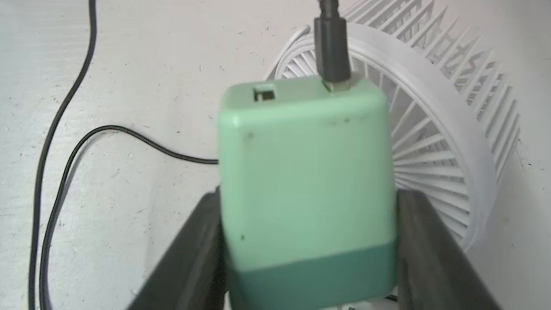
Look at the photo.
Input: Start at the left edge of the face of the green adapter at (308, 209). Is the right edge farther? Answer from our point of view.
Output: yep
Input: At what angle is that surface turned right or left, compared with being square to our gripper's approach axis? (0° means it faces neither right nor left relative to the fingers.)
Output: right by 8°
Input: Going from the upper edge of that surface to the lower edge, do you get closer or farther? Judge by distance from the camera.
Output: farther
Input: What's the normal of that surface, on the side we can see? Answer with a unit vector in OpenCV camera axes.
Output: x=0.10, y=0.29, z=-0.95
